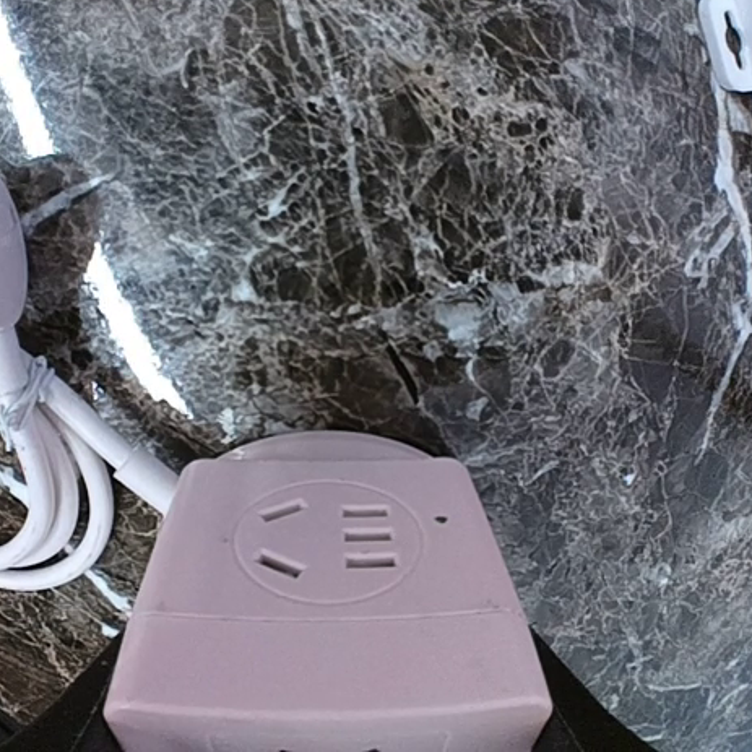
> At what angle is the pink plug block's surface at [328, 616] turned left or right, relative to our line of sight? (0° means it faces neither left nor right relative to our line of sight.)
0 degrees
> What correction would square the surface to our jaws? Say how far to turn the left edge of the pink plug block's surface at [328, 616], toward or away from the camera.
Turn it 1 degree away from the camera
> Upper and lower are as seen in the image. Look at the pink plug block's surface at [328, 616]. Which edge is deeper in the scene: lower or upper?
The upper edge
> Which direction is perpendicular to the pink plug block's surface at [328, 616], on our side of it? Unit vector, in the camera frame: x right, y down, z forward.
(0.04, -0.89, -0.45)
